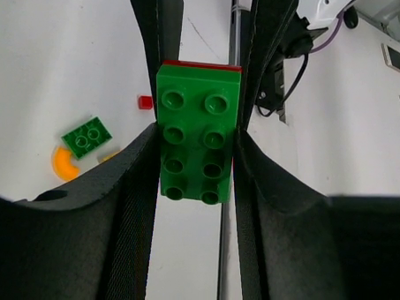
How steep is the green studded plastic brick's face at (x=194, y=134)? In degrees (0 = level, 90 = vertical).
67 degrees
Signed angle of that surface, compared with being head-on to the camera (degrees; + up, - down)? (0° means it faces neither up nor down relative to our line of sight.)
-37
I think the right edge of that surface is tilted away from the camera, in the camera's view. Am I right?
nope
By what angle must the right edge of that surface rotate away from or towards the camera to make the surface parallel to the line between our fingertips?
turn it 6 degrees away from the camera
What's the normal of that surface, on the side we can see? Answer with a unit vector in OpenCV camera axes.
[-0.13, 0.63, -0.77]
